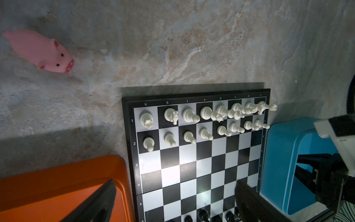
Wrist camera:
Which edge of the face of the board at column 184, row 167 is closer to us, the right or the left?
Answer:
the left edge
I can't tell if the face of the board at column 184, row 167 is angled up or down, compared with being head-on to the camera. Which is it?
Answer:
down
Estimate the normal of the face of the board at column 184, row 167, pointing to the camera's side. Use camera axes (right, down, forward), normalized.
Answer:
[0.34, 0.16, -0.93]
